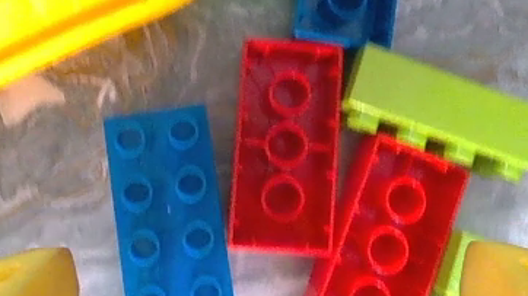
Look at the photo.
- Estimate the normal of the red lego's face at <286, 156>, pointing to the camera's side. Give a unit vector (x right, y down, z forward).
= [0.04, -0.08, -1.00]
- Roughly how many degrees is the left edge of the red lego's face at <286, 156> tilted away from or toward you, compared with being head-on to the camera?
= 4° toward me
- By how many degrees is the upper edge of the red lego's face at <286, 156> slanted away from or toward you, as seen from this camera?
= 4° away from me
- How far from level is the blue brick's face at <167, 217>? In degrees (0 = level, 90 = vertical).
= 1°
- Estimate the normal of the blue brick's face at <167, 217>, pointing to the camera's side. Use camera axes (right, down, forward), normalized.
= [0.09, -0.01, -1.00]
